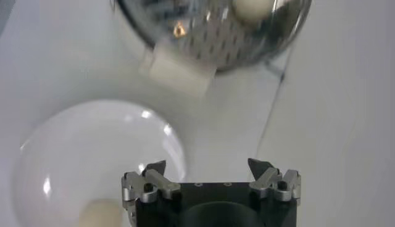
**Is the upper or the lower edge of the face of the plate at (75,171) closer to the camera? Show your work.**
Normal (right, down, forward): [0.40, 0.11, -0.91]
Result: Upper

